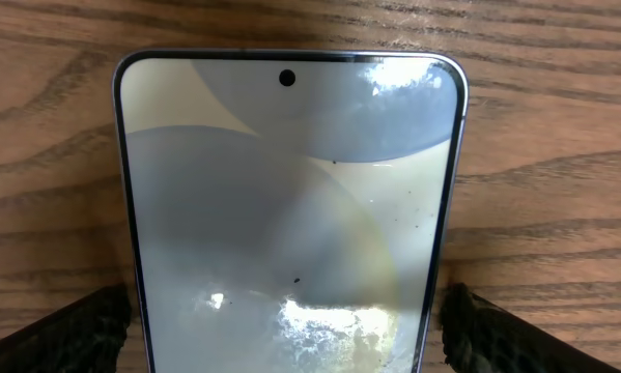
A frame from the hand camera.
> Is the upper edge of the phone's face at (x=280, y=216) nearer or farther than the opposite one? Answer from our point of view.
nearer
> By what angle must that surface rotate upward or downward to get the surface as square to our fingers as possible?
turn it 10° down
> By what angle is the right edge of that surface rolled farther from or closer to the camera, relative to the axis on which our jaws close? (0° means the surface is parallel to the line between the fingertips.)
3° closer
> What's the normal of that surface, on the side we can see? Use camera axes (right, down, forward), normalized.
x=0.00, y=0.28, z=-0.96
